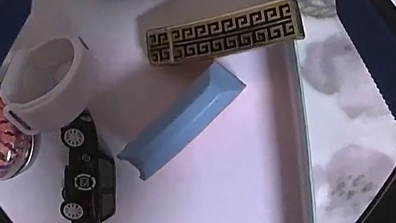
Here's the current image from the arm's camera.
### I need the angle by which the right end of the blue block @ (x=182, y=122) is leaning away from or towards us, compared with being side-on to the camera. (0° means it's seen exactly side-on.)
towards by 12°

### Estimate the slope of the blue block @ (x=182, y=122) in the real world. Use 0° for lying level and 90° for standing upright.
1°

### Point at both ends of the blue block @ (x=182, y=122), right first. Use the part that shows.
(x=232, y=71) and (x=129, y=169)

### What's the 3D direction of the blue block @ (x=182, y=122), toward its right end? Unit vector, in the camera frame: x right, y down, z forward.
x=0.67, y=-0.73, z=-0.15

